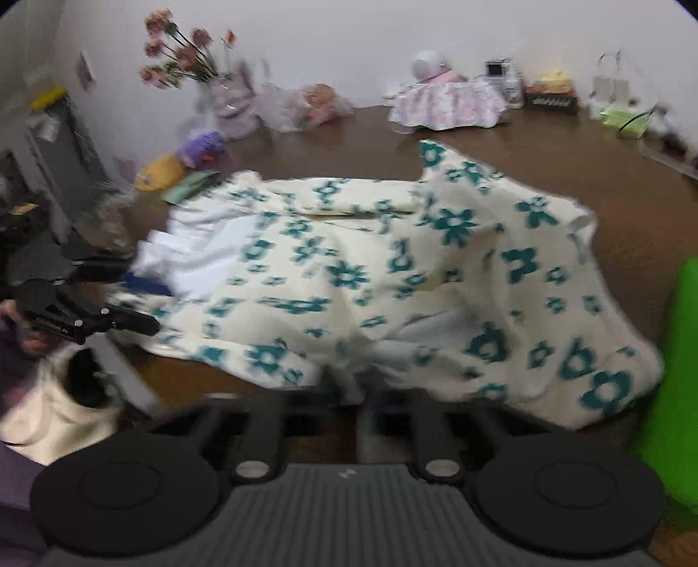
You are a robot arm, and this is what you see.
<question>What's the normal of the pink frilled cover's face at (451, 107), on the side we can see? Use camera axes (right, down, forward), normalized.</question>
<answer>x=-0.28, y=-0.02, z=-0.96</answer>
